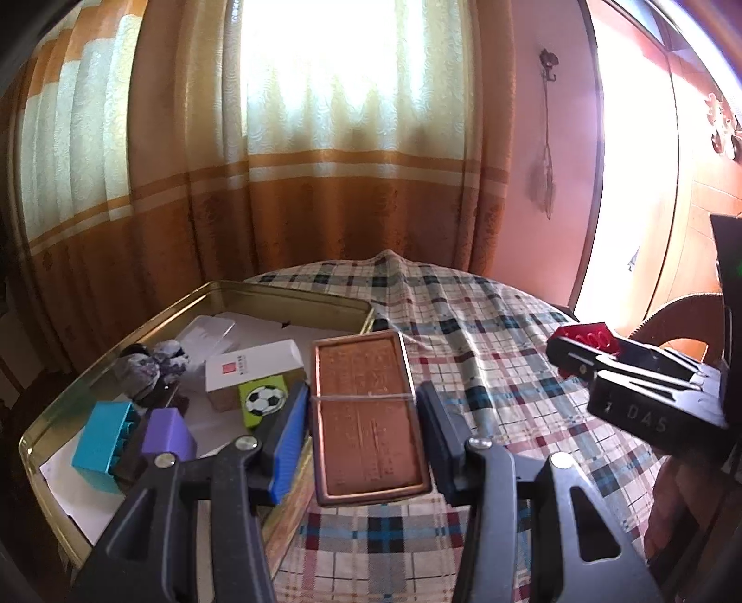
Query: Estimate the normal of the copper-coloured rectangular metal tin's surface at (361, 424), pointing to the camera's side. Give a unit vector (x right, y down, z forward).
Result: (-0.06, -0.71, -0.71)
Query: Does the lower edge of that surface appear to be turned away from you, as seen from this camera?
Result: No
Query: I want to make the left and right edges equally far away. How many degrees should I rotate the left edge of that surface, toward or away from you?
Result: Turn it 5° toward me
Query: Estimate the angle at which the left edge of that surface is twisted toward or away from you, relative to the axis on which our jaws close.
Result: 5° away
